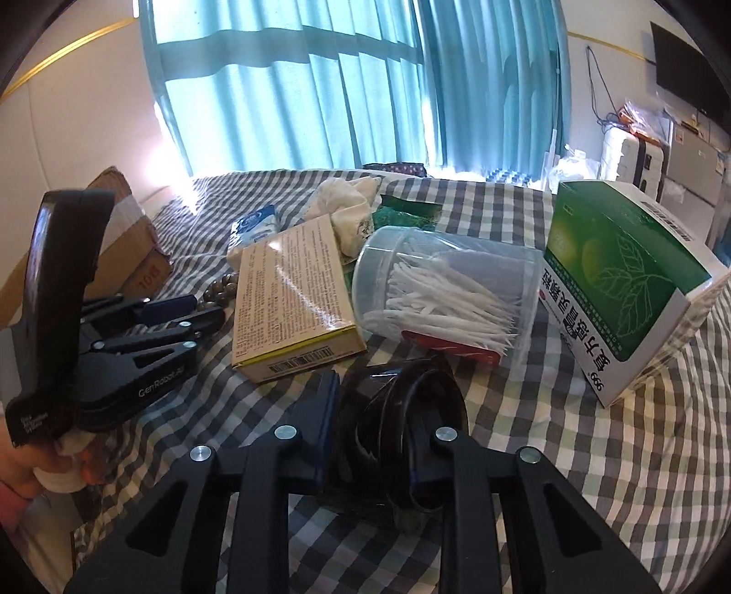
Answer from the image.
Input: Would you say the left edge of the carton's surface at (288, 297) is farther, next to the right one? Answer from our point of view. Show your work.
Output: Normal (right, down, forward): x=-0.24, y=-0.58, z=-0.77
Result: yes
